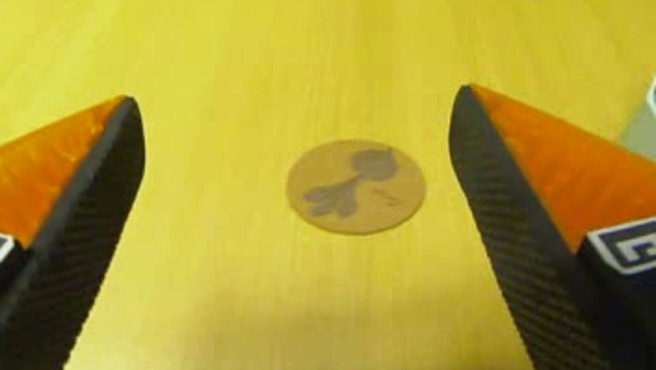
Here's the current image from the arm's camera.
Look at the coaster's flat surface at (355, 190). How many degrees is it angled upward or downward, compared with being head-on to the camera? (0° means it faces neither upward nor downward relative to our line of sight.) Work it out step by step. Normal (right, down, forward): [0.04, -0.56, -0.83]
Result: 34° up
